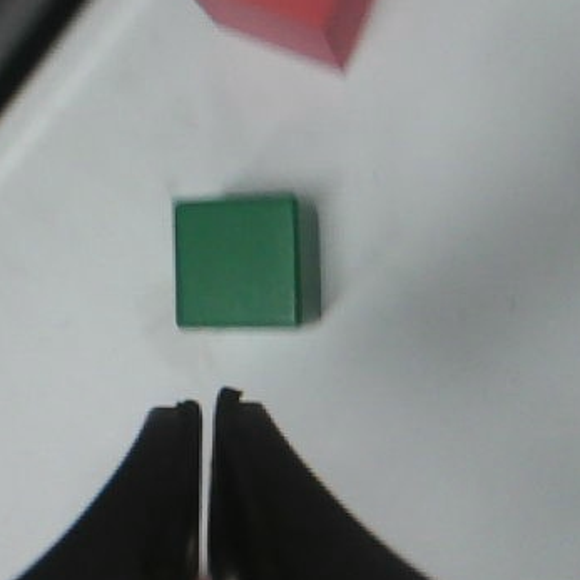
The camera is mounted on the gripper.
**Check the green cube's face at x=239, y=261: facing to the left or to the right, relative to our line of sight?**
To the left

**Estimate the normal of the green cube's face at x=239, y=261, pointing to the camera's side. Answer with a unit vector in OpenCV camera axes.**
[-0.23, 0.02, -0.97]

